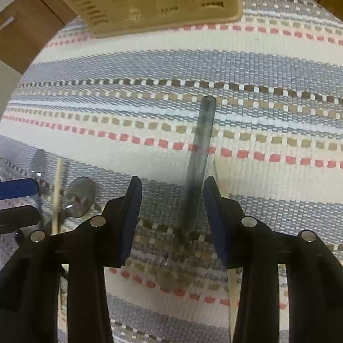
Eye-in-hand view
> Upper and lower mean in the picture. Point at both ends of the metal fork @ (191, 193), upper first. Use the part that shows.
(212, 96) and (165, 288)
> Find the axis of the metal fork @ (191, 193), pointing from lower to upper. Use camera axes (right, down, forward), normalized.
(0.23, -0.97, -0.01)
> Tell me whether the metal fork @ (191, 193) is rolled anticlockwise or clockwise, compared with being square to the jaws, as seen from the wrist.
Clockwise.
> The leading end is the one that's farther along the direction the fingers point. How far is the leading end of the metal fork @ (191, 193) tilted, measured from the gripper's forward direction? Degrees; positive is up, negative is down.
66
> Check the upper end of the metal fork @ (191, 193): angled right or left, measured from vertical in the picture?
Right.
